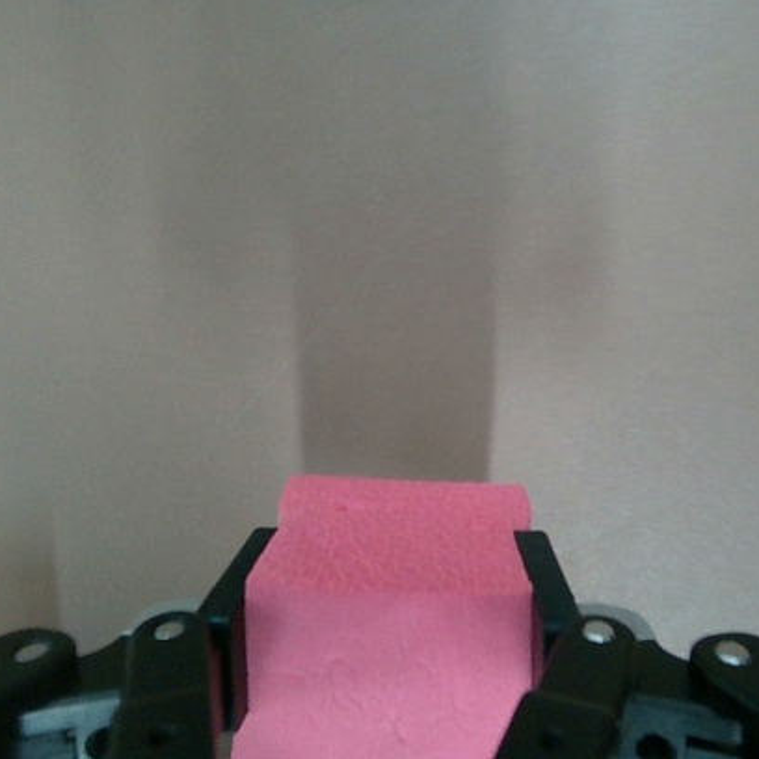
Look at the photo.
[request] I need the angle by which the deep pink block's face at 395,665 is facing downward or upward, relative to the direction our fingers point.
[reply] 0 degrees.
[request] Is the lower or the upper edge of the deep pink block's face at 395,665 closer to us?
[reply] The upper edge.
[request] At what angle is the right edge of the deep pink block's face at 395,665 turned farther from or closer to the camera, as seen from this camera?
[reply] 1 degree closer to the camera.
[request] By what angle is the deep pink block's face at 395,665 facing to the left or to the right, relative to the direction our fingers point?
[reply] 3 degrees to the right.
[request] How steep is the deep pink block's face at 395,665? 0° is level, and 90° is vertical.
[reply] 9 degrees.
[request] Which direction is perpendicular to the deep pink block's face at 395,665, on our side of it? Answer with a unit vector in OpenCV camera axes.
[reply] [-0.05, 0.16, -0.99]
